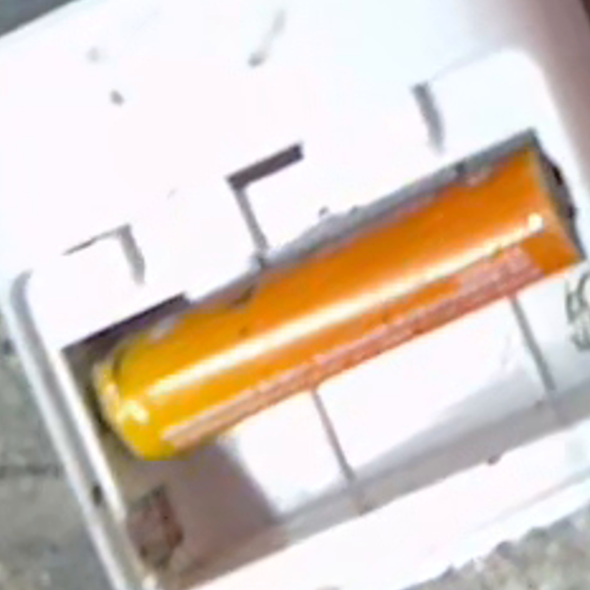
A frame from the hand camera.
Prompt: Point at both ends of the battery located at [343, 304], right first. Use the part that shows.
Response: [561, 196] and [107, 422]

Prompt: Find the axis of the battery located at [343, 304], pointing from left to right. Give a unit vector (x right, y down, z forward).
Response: x=0.82, y=-0.37, z=-0.44

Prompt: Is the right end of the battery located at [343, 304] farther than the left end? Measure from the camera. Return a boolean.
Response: False

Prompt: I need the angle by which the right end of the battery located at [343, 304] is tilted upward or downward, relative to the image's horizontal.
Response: 26° upward.

